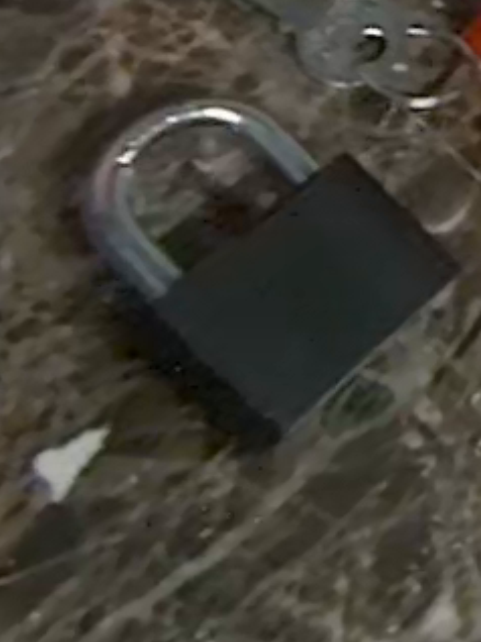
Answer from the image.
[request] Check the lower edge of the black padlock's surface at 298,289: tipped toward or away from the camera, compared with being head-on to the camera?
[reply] toward
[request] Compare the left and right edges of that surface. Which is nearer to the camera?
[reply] left
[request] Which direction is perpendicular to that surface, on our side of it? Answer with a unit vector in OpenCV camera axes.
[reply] x=0.34, y=-0.30, z=-0.89
